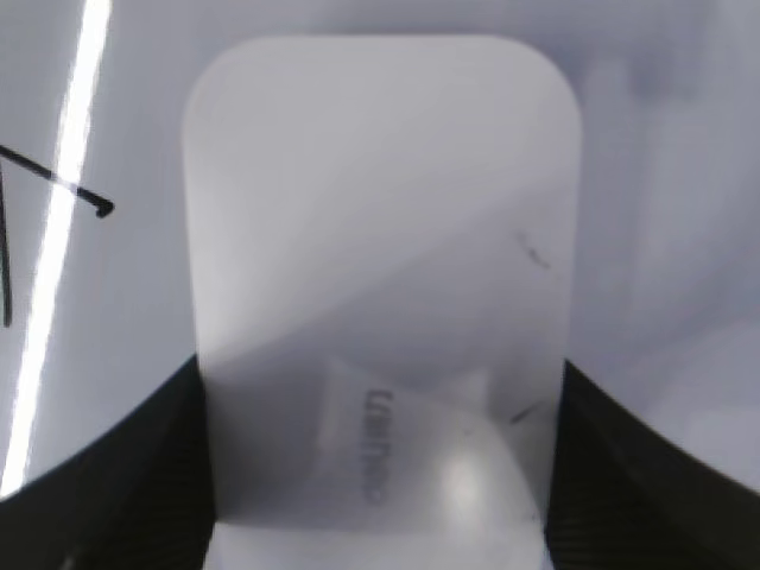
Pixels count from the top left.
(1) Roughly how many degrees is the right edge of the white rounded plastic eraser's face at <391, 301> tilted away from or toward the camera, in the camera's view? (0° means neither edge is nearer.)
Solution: Toward by 1 degree
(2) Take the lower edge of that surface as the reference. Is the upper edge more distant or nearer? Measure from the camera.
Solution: Nearer
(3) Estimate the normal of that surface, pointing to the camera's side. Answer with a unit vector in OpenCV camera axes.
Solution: [-0.04, 0.29, -0.96]
